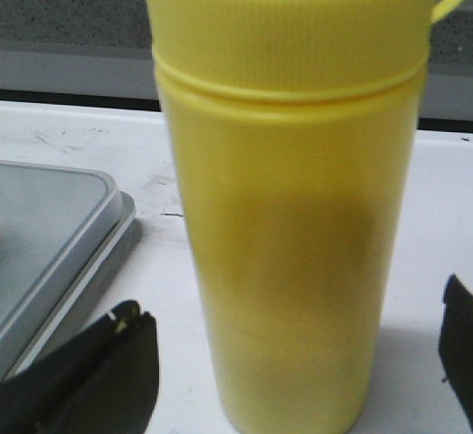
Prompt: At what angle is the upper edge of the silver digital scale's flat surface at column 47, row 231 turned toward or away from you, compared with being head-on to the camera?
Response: 51 deg away

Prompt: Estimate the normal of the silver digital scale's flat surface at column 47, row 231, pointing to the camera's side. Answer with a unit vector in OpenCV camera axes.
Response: [-0.05, -0.76, -0.65]

